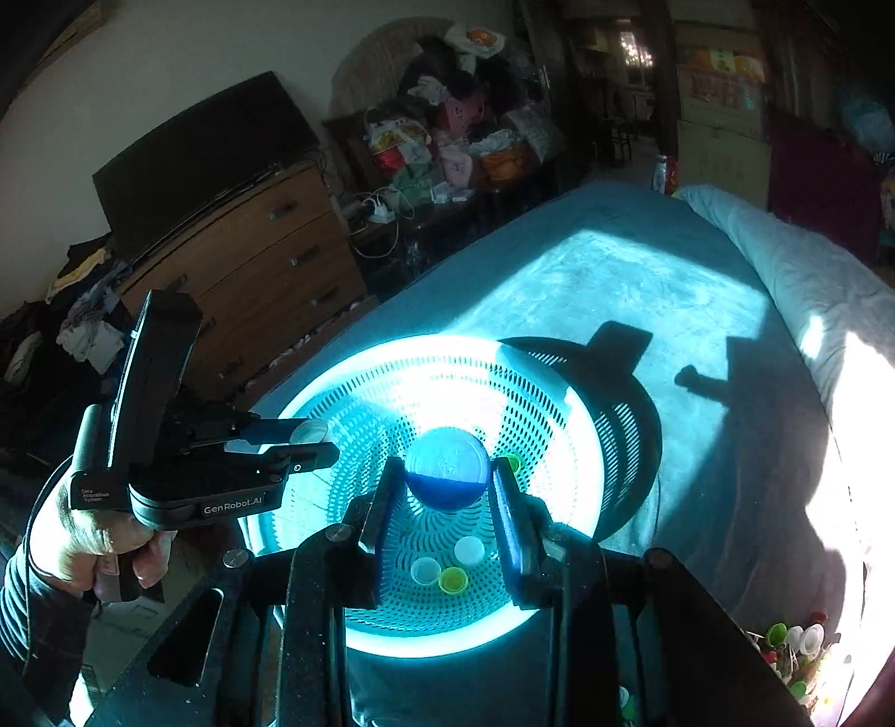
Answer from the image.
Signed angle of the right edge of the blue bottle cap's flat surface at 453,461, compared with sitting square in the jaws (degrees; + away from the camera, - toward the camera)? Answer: -4
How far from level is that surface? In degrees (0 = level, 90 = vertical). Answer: 13 degrees
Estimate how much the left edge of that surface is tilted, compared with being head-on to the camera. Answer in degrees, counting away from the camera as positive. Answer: 3
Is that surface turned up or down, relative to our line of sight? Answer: up
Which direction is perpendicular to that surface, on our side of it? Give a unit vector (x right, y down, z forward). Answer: (-0.06, -0.56, -0.83)
